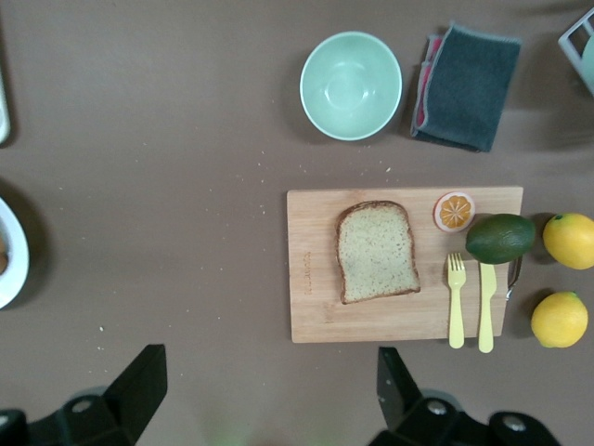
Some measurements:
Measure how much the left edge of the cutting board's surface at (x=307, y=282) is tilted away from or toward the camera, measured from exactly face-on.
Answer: Toward by 2 degrees.
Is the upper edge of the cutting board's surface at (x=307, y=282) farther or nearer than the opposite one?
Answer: Nearer.
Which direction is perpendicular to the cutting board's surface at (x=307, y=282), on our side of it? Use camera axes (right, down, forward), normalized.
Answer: [0.01, 0.27, -0.96]
